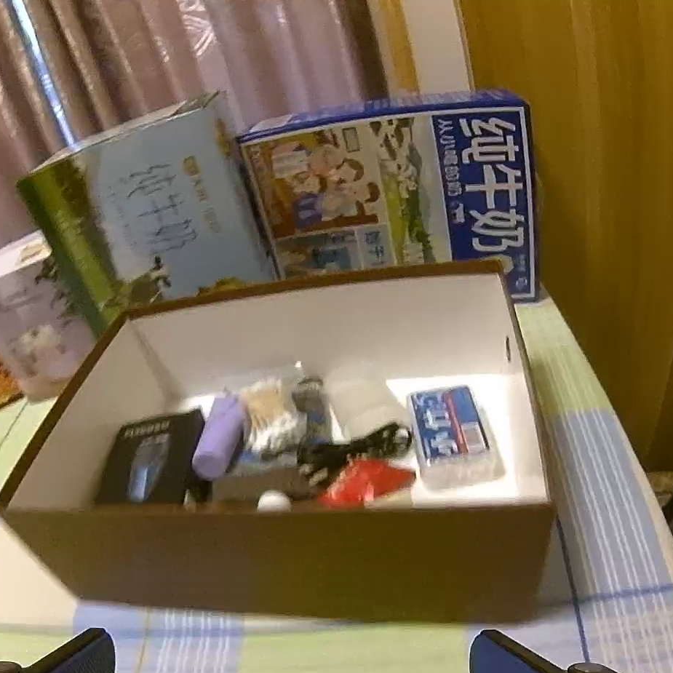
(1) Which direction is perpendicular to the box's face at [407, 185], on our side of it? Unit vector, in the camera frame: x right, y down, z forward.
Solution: x=-0.08, y=0.54, z=-0.84
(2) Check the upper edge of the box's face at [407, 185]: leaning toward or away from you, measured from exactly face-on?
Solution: toward
